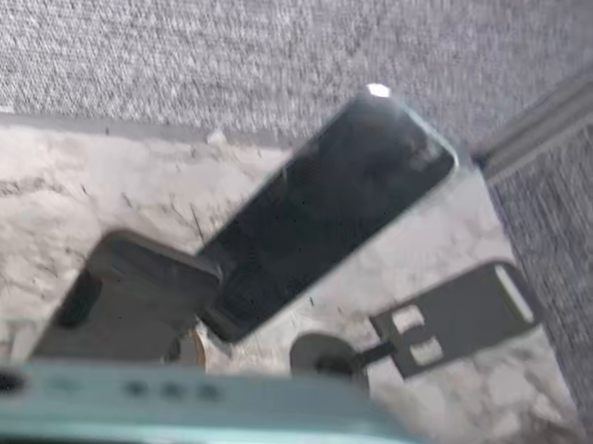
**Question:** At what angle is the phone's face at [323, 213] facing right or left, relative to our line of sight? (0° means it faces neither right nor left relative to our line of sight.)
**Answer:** 6° right.

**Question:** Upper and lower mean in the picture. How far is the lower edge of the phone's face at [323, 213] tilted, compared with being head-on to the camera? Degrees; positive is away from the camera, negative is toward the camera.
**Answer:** 10

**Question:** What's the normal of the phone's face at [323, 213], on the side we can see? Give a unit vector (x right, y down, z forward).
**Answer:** (0.07, 0.19, -0.98)

